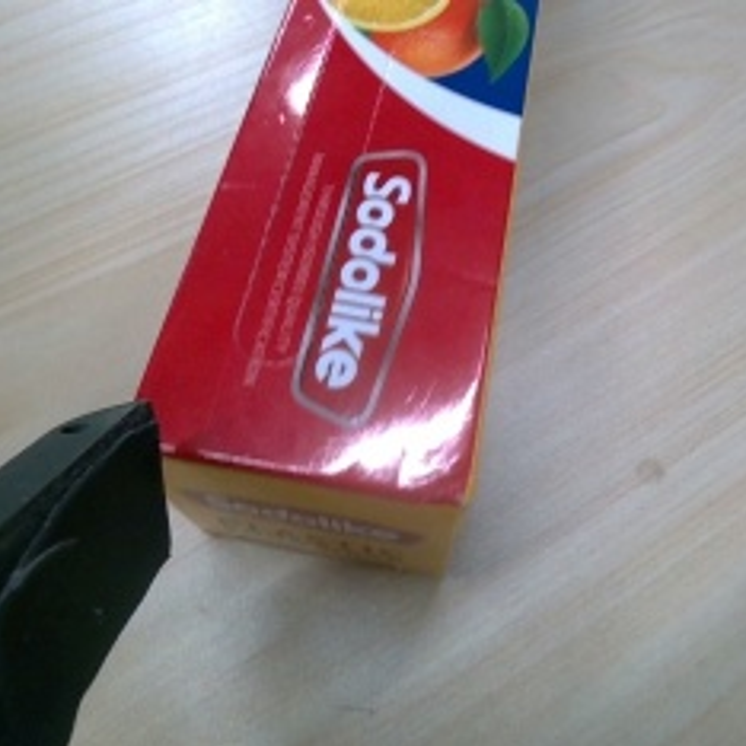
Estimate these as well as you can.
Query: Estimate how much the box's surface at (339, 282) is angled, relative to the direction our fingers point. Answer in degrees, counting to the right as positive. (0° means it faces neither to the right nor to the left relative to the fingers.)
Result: 0
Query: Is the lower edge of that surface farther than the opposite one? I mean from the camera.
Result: nope
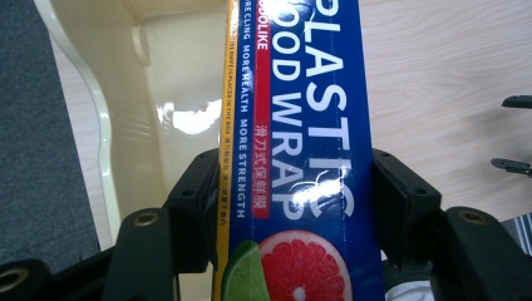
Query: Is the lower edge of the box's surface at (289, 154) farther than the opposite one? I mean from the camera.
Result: nope
